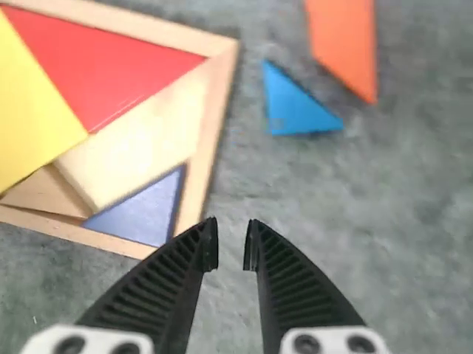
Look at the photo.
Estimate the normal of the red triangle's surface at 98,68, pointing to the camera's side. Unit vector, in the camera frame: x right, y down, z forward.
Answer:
x=-0.11, y=0.21, z=-0.97
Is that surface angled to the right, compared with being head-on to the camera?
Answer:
no
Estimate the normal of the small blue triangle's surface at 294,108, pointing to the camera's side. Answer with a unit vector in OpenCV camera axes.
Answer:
x=-0.09, y=0.28, z=-0.96
